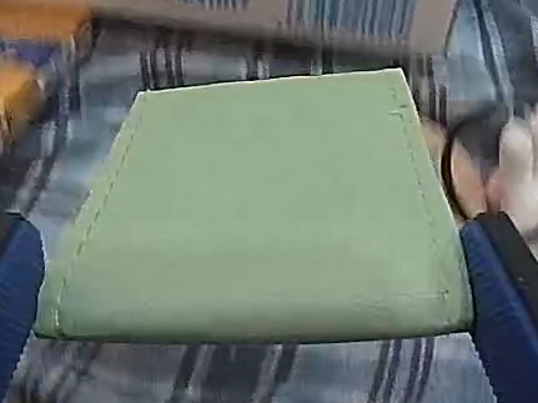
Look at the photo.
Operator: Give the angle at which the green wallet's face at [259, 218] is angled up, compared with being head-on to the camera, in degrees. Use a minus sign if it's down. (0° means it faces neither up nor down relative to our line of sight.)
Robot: 49
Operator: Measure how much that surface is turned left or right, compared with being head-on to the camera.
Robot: left by 9°
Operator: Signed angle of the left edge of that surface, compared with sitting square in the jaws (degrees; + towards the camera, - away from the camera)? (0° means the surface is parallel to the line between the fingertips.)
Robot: -7
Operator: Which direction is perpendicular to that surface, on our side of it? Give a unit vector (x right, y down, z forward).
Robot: (-0.10, -0.77, -0.63)
